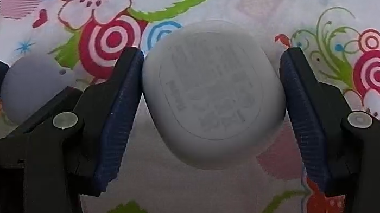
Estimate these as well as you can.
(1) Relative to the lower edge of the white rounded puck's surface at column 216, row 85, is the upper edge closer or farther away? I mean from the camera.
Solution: Farther away.
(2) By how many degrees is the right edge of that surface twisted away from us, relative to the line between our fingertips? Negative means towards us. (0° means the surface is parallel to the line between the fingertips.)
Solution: -4
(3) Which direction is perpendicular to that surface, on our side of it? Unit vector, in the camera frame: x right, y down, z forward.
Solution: [-0.12, -0.26, -0.96]
